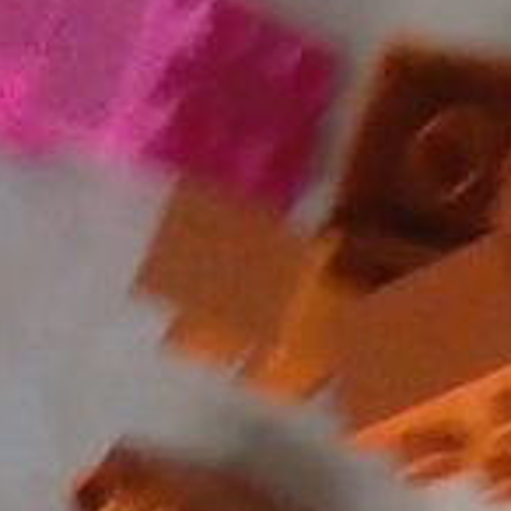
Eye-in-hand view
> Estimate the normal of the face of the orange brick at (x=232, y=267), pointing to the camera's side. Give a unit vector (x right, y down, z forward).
x=-0.74, y=-0.27, z=-0.62
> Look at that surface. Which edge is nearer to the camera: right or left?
right
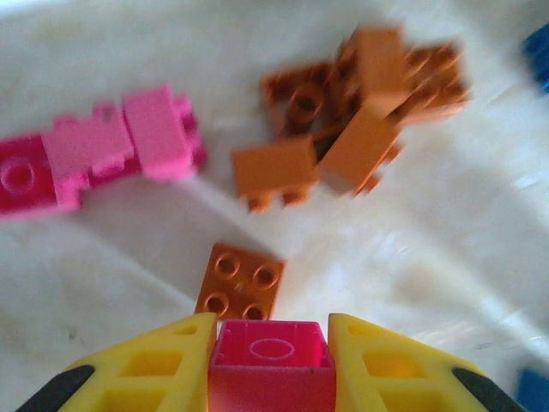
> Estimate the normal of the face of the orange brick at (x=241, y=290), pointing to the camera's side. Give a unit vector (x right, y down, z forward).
x=0.06, y=-0.09, z=-0.99
